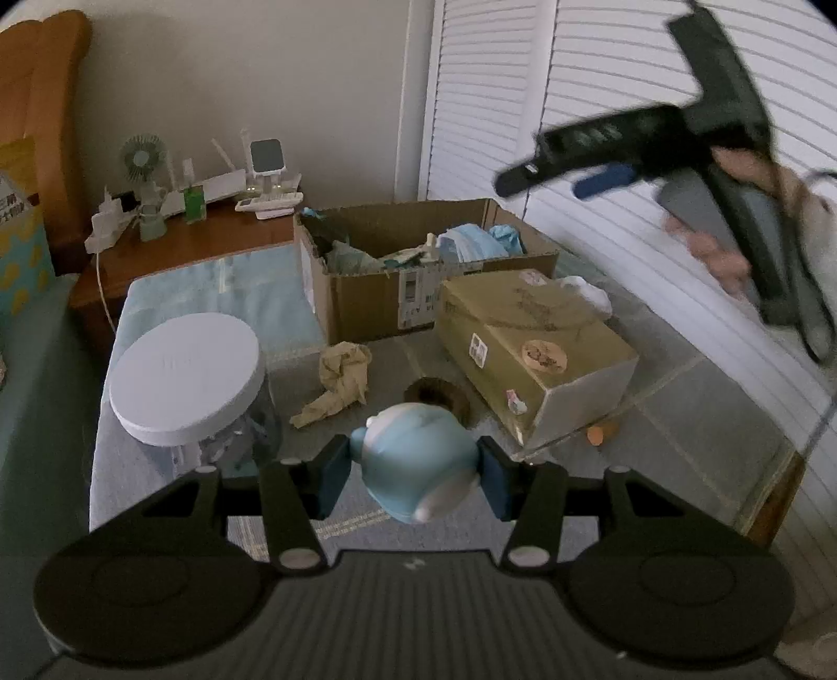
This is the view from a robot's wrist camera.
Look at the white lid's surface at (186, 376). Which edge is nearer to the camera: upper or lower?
Lower
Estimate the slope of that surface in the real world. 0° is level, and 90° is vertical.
1 degree
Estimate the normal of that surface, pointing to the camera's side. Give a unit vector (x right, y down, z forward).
[0.08, -0.77, -0.64]
